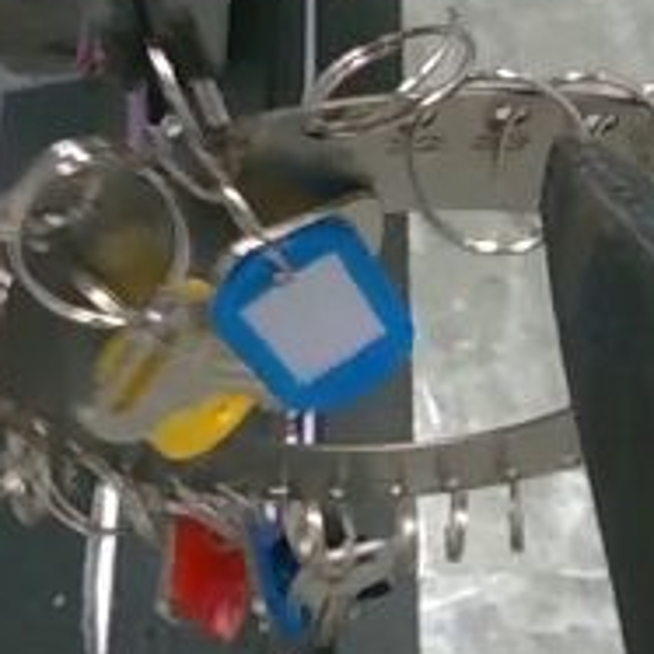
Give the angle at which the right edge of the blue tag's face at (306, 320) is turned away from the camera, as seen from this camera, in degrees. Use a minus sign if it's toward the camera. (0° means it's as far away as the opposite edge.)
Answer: 13
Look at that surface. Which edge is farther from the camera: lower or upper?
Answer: the lower edge
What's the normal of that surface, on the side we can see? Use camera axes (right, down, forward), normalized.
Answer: (0.21, 0.50, -0.84)
